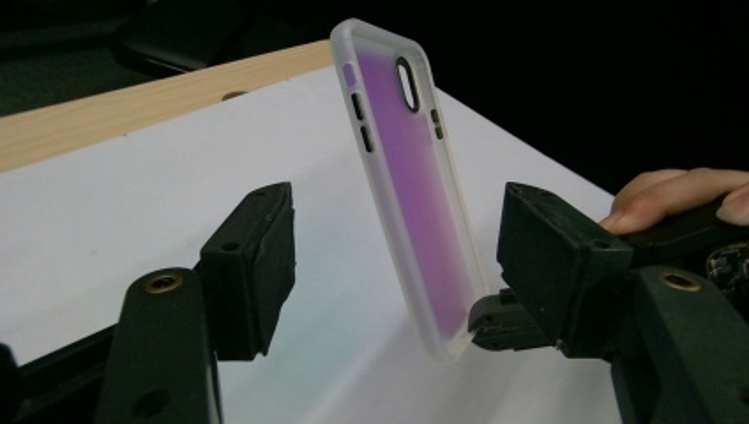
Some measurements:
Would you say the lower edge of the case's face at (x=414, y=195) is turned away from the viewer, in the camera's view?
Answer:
No.
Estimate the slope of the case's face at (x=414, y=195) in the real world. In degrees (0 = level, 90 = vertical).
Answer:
45 deg.
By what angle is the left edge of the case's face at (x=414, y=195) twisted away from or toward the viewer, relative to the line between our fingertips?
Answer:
Toward the viewer by 57 deg.
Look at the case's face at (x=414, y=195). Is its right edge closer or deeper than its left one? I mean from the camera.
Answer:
Deeper.
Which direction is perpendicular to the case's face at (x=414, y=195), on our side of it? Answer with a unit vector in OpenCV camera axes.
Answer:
[0.84, -0.26, -0.47]
